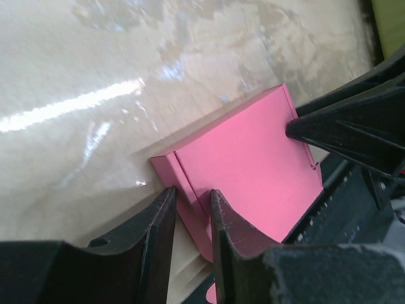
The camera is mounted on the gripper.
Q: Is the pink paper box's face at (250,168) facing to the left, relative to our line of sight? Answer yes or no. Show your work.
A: Normal (right, down, forward): x=0.59, y=-0.08, z=-0.80
Result: no
